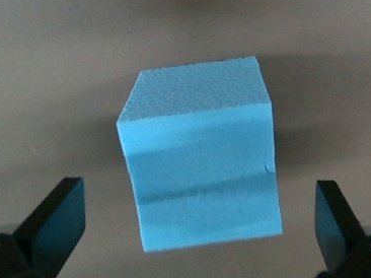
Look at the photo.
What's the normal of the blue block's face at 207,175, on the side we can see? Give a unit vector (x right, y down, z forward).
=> x=-0.05, y=0.47, z=-0.88
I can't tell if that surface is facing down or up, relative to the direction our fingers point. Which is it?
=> Down.
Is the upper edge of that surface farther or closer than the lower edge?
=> Closer.
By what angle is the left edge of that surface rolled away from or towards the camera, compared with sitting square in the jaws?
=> Towards by 2°.
